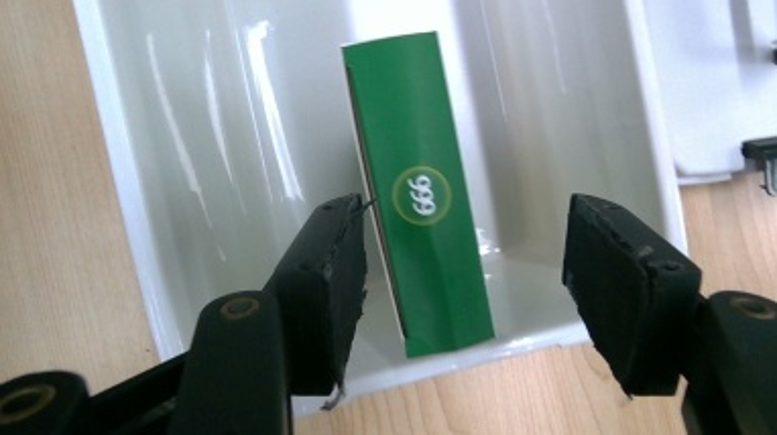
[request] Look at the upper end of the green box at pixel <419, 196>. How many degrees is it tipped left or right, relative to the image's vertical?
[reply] 11 degrees left
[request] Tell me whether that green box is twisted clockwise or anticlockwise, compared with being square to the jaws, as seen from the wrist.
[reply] anticlockwise
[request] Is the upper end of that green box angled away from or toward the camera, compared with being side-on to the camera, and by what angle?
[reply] 1 degree toward
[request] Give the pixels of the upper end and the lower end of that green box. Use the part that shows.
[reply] <388, 38> and <450, 350>
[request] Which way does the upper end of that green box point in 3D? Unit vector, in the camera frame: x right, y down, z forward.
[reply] (-0.20, -0.98, -0.06)
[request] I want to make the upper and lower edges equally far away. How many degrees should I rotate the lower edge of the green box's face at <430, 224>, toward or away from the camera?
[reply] turn it 4 degrees toward the camera
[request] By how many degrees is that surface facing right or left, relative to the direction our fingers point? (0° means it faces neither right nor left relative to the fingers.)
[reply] 6 degrees right
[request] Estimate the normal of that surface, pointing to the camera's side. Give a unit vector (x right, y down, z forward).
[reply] (0.01, 0.06, -1.00)
